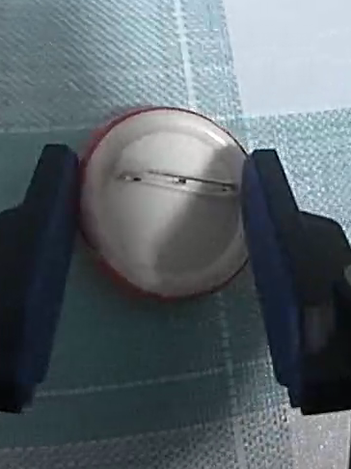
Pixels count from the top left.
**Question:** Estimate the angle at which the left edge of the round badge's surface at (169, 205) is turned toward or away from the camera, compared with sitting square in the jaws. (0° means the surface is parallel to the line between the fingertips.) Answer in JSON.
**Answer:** {"direction": "toward", "degrees": 6}

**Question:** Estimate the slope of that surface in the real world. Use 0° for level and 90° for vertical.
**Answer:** 7 degrees.

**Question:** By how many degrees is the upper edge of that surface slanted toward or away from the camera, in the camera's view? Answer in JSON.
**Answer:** {"direction": "away", "degrees": 3}

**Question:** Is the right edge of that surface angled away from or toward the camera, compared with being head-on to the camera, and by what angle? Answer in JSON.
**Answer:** {"direction": "away", "degrees": 8}

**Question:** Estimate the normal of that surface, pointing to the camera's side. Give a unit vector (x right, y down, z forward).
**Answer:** x=0.14, y=0.00, z=-0.99

